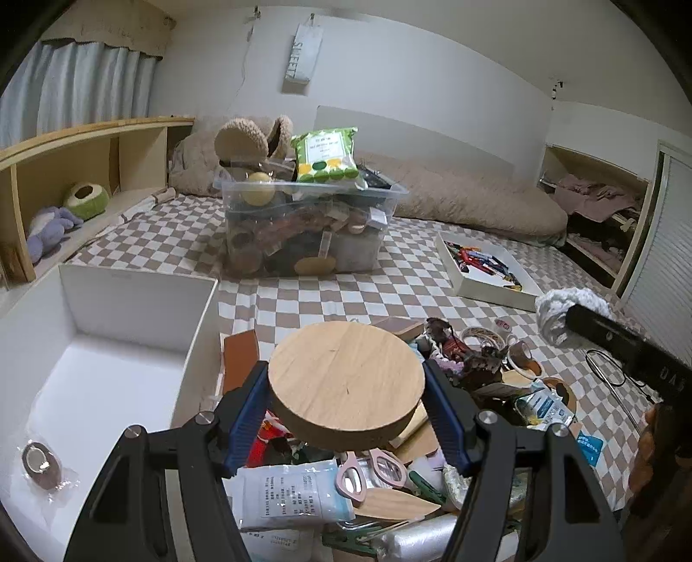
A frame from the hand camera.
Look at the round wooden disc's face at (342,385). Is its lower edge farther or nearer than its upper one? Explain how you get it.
Normal (right, down, forward): x=0.08, y=-0.90, z=-0.44
Result: nearer
